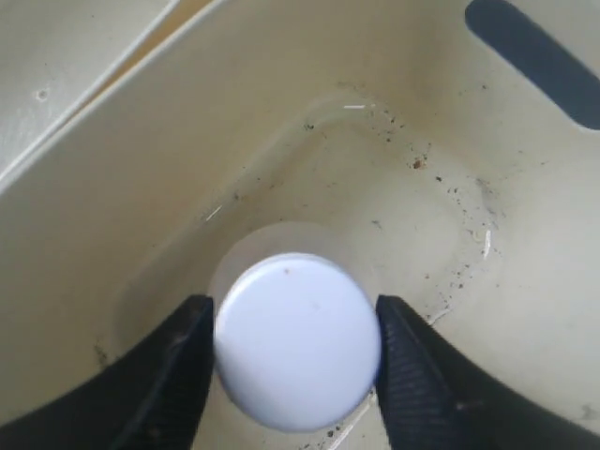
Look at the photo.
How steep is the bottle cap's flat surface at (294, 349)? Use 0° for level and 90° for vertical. 14°
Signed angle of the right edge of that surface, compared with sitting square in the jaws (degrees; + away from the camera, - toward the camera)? -1
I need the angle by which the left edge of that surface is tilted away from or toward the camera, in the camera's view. 0°
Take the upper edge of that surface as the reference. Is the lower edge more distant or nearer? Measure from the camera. more distant
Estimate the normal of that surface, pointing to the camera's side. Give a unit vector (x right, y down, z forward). [0.00, 0.11, -0.99]
